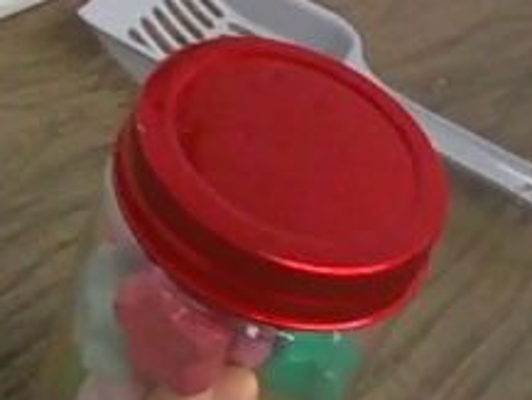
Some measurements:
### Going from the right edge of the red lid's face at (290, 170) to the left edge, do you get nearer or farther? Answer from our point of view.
nearer

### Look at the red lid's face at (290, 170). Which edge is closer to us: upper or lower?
the lower edge

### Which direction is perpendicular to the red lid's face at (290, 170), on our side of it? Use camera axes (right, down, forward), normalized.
(0.28, -0.68, -0.67)

